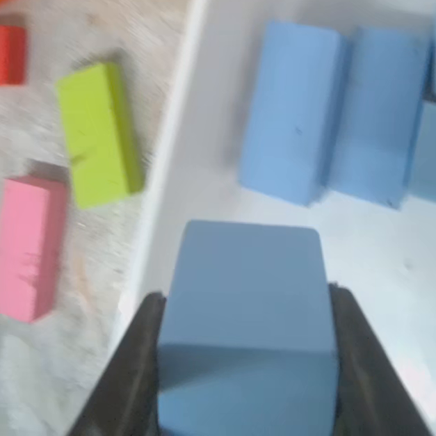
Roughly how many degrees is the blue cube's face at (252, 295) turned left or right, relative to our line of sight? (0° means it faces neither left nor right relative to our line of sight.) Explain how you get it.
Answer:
Normal (right, down, forward): x=0.00, y=-0.80, z=-0.60
Result: 3 degrees right
